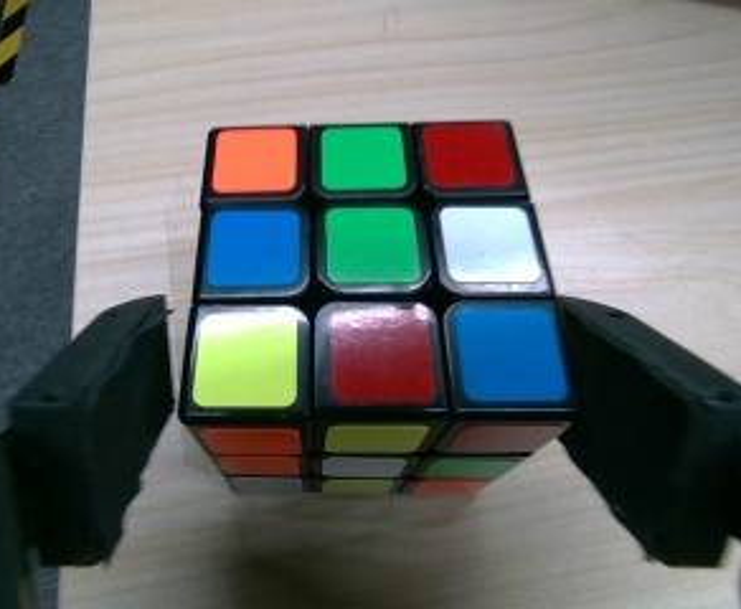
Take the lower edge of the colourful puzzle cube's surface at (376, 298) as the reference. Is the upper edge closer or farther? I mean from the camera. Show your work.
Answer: Normal (right, down, forward): x=0.05, y=-0.47, z=-0.88
Result: Farther.
